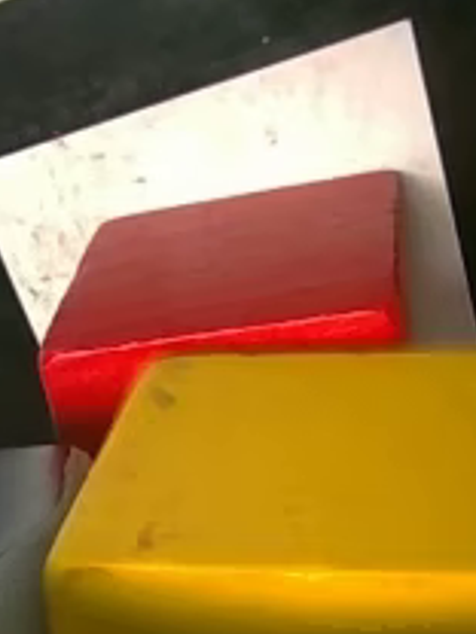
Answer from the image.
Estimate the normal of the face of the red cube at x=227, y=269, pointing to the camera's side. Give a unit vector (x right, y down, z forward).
x=-0.18, y=-0.89, z=-0.42
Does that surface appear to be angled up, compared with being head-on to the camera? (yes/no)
Yes.
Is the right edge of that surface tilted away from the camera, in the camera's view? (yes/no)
No.
